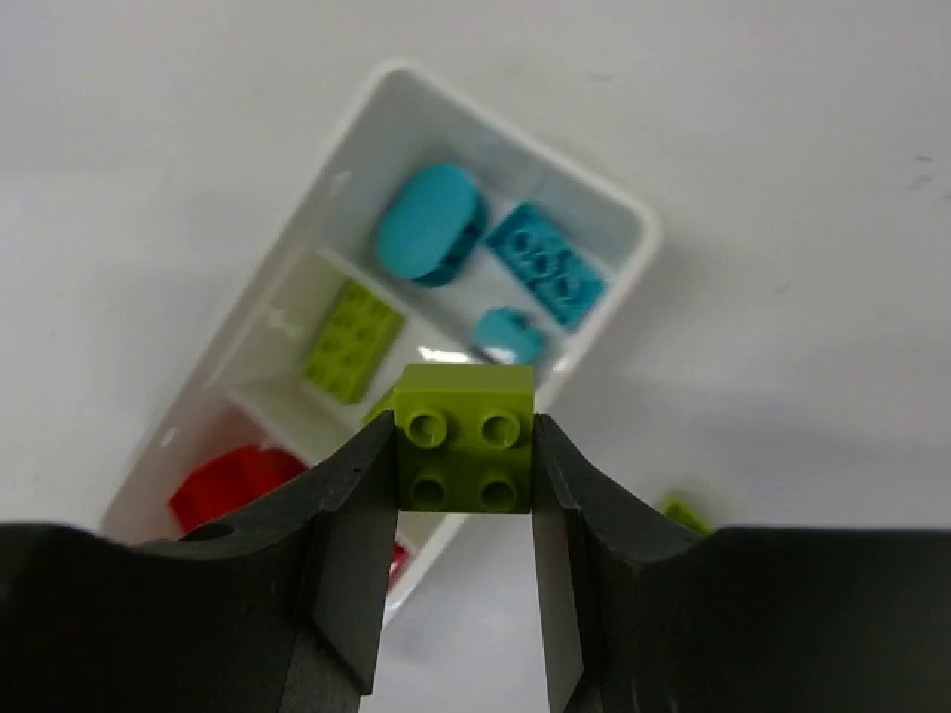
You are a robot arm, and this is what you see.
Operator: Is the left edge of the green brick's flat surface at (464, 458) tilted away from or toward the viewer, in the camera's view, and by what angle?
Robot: away from the viewer by 1°
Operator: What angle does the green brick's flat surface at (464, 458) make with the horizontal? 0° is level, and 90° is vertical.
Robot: 20°
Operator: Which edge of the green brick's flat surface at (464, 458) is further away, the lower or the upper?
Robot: the lower edge
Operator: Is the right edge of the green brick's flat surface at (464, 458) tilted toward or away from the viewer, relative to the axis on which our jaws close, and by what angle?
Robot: away from the viewer by 1°
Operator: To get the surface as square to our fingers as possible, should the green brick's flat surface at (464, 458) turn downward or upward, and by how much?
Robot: turn it downward by 37°
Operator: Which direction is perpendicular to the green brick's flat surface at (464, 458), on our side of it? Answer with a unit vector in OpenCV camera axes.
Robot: x=-0.01, y=0.22, z=-0.97
